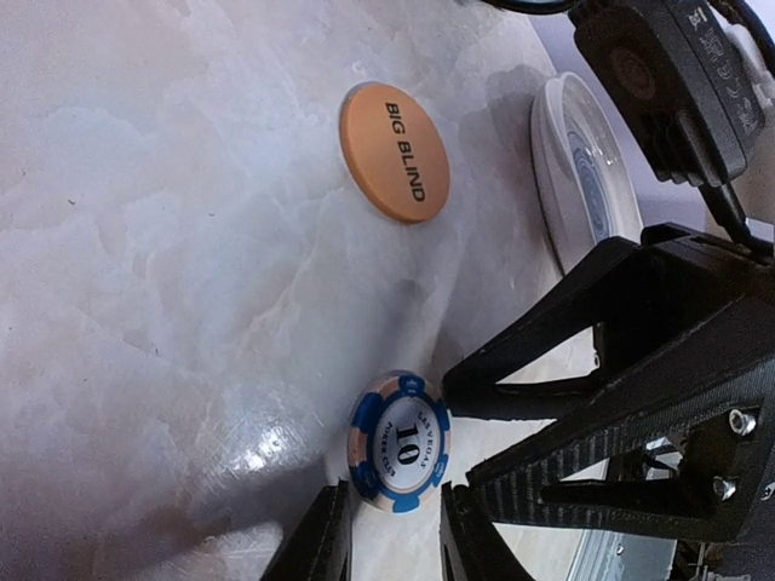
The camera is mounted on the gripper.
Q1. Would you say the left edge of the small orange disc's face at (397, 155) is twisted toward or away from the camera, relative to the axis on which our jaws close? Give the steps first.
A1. Normal (right, down, forward): [0.69, -0.15, -0.71]
Line between the fingertips: [1.00, -0.02, -0.01]
Result: Toward the camera

